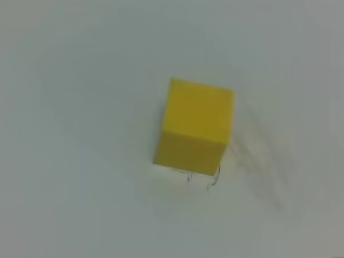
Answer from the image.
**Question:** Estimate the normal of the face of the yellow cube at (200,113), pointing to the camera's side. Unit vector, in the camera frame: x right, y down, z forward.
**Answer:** [0.12, -0.57, -0.82]

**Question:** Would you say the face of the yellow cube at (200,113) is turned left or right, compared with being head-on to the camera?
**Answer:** right

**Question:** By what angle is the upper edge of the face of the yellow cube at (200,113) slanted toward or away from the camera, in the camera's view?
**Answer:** away by 36 deg

